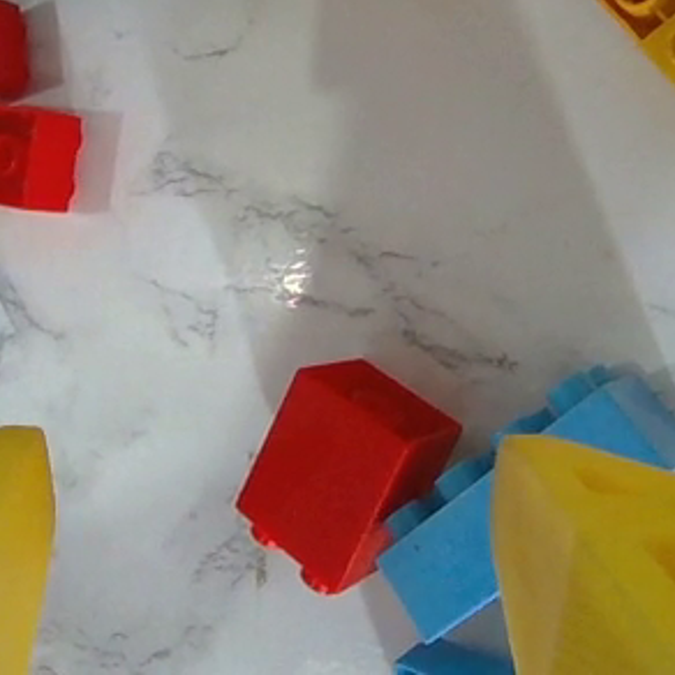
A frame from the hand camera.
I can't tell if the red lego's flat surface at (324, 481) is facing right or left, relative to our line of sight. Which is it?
left
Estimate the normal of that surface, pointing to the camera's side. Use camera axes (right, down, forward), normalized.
[-0.49, 0.05, -0.87]
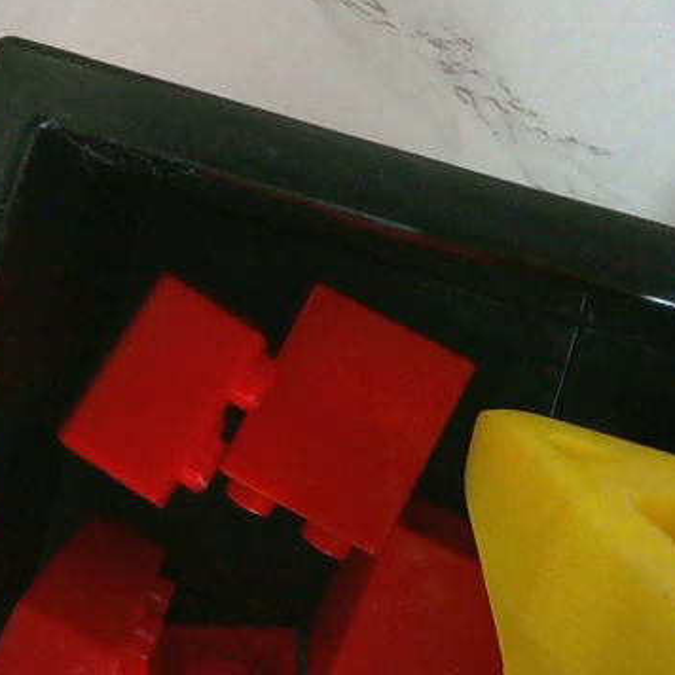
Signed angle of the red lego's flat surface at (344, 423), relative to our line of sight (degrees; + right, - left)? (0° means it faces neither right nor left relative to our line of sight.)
4
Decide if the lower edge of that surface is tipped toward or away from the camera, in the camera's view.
away from the camera
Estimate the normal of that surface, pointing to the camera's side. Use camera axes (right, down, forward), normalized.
[0.07, 0.08, -0.99]
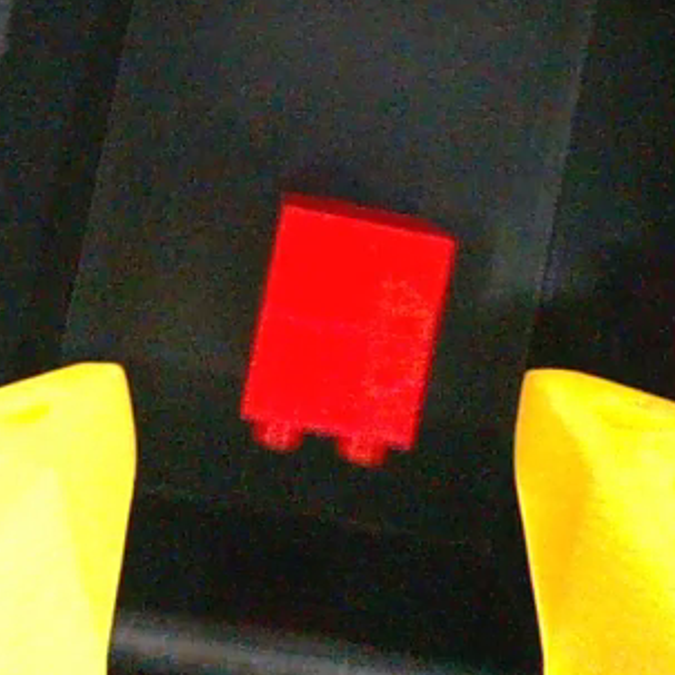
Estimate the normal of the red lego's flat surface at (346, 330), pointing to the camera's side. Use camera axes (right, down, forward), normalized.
[0.04, 0.22, -0.97]
